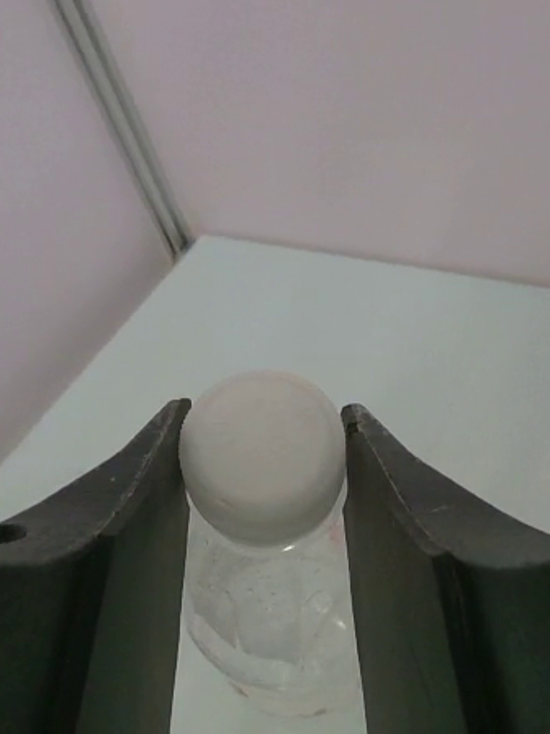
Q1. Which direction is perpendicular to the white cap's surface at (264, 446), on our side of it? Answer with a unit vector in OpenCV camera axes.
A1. (-0.06, -0.51, -0.86)

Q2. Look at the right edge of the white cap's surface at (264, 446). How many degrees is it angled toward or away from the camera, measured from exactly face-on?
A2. Toward the camera by 4°.

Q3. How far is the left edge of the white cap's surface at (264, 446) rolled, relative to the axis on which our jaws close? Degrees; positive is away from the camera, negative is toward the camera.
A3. 3

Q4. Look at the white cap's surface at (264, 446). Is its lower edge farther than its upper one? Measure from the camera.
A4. No.

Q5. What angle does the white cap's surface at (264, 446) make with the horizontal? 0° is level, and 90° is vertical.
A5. 18°.

